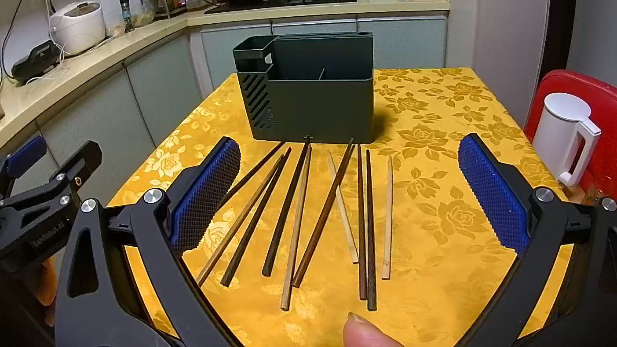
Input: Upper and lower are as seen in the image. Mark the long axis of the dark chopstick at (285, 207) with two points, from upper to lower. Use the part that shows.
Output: (308, 138) and (264, 276)
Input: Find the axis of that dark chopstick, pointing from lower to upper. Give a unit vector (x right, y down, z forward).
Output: [0.19, -0.69, 0.69]
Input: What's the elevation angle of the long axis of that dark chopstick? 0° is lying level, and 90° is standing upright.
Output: 0°
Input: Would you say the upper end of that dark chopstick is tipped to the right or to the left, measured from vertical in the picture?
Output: to the right
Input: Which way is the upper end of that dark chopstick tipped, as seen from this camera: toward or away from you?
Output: away from me
